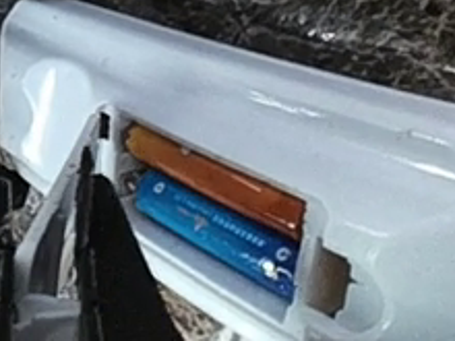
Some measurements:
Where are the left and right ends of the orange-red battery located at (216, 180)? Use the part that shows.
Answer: (125, 135) and (307, 223)
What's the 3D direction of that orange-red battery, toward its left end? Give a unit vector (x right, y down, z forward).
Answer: x=-0.70, y=-0.34, z=0.63
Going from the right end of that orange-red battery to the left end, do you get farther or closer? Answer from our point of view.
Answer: farther
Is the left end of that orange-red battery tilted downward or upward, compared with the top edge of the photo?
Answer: up
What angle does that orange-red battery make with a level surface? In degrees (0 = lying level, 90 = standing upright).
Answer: 0°
